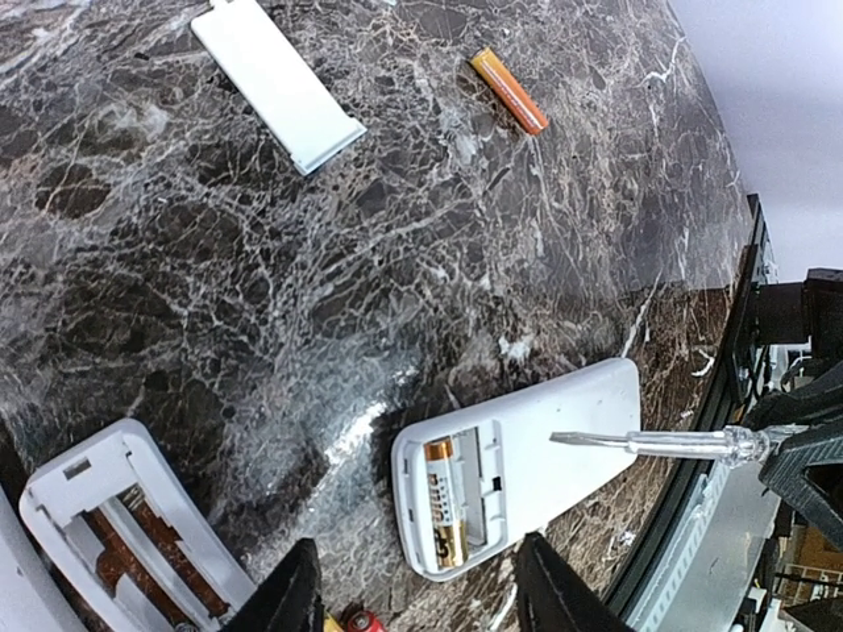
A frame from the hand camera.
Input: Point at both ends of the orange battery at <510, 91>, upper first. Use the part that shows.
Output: <479, 53> and <541, 131>
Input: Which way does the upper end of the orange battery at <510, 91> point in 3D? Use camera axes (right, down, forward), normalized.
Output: [-0.66, -0.60, -0.46]
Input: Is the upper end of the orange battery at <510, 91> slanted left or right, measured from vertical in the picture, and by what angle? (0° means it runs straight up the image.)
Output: 39 degrees left
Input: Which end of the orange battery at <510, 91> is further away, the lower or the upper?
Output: the lower end
